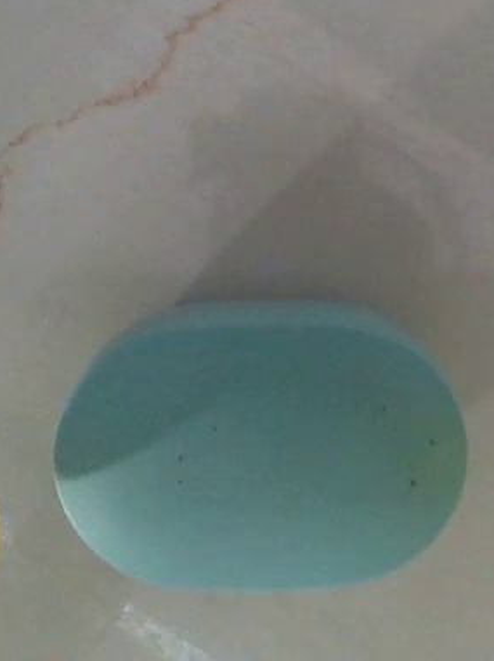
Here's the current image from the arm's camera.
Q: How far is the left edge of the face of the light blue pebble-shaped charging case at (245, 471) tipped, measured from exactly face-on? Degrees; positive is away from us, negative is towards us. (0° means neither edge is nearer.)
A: 2
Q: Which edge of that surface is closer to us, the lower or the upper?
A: The upper edge.
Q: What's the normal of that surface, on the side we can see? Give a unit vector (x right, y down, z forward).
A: x=-0.03, y=0.29, z=-0.96
